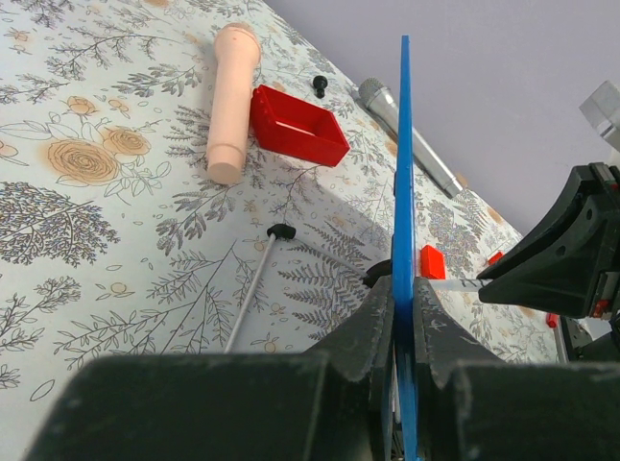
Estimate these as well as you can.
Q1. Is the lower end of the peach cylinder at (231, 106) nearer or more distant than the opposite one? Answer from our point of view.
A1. Nearer.

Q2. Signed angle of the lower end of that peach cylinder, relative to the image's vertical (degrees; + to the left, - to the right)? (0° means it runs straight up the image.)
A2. 6

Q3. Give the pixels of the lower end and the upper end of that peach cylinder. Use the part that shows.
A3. (223, 184) and (239, 23)

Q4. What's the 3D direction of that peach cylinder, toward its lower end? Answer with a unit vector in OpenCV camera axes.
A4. [0.06, 0.77, -0.63]

